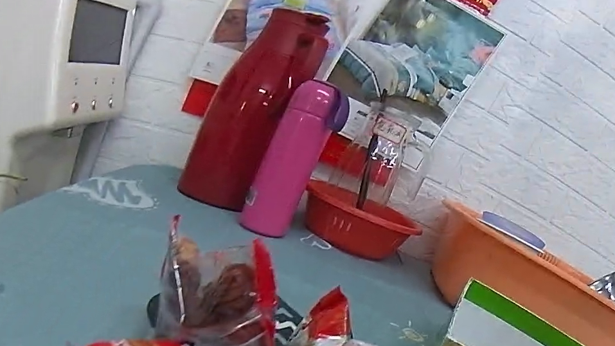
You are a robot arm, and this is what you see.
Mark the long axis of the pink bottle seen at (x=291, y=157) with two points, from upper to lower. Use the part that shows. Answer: (x=328, y=84) and (x=258, y=233)
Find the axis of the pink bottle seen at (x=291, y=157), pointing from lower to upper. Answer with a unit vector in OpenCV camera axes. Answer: [0.39, -0.91, -0.15]
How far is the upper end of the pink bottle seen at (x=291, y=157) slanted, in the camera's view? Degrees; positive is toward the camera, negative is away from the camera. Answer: 8
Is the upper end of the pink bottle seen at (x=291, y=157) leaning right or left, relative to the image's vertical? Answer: right
